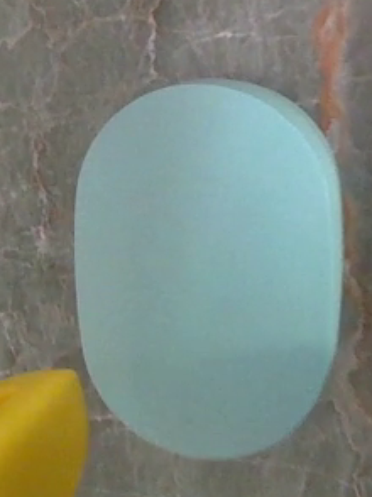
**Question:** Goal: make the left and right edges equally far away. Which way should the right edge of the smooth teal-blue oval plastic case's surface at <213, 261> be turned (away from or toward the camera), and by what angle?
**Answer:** turn it away from the camera by 16 degrees

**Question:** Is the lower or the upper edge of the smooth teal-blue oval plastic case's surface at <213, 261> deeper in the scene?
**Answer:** lower

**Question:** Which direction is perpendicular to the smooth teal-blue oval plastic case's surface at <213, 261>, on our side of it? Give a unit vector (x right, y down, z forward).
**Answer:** (-0.31, 0.26, -0.91)

